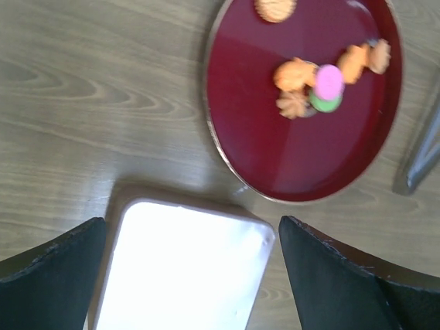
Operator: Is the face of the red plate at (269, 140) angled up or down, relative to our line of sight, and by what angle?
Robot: 5° down
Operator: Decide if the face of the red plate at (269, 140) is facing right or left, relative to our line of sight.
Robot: right
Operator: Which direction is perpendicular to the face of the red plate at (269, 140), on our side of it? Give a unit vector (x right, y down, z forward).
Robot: x=0.40, y=0.14, z=-0.91
